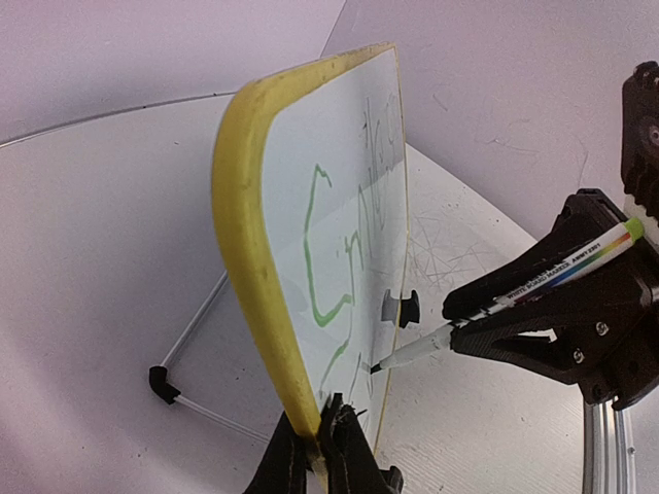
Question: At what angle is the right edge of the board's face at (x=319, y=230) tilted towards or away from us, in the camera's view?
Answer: 72 deg away from us

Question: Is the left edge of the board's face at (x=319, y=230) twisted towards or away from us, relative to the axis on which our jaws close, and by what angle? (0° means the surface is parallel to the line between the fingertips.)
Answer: 72 deg towards us

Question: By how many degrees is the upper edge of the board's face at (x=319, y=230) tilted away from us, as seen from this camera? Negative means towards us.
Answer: 2

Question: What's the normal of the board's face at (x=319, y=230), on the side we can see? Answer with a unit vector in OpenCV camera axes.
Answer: x=0.96, y=0.01, z=-0.28

